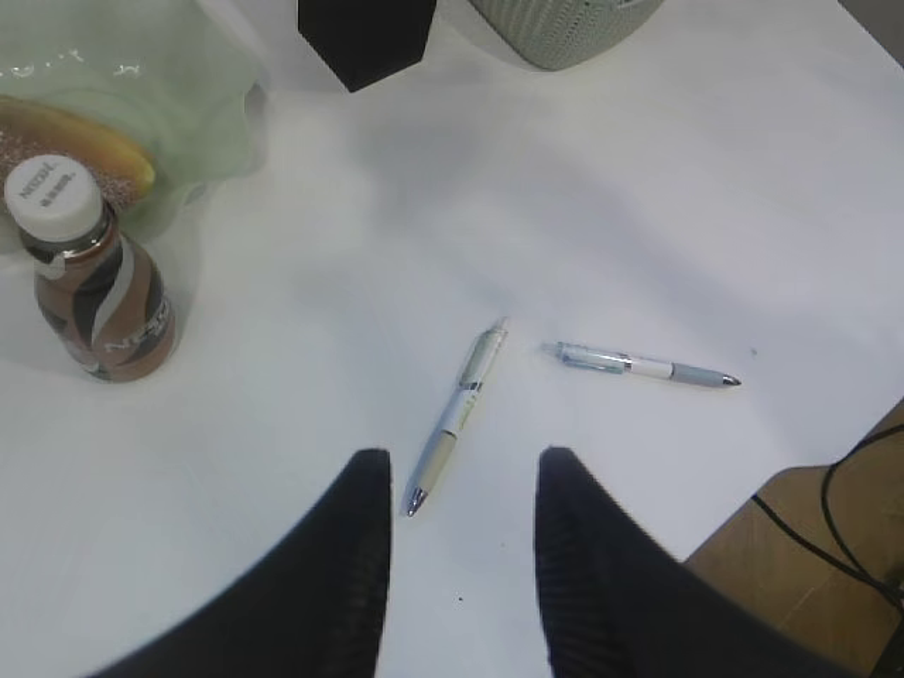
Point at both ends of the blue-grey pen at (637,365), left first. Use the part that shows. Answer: (542,348) and (740,384)
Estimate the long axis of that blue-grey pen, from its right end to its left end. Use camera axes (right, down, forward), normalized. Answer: [-0.98, -0.17, -0.14]
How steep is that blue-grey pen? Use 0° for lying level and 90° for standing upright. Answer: 2°
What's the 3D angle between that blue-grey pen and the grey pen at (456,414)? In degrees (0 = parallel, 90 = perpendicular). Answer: 71°
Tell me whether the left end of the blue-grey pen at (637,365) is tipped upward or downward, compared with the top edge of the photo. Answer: Up
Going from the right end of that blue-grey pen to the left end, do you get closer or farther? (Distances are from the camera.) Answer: Closer
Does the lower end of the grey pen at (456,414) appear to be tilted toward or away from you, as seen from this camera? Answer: Toward
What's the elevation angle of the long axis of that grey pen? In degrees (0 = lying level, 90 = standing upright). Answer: 0°
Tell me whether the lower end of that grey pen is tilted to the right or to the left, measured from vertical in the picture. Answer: Left
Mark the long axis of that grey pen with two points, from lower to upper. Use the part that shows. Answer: (408,516) and (502,316)
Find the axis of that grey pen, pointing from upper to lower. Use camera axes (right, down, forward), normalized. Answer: [-0.41, 0.81, -0.43]
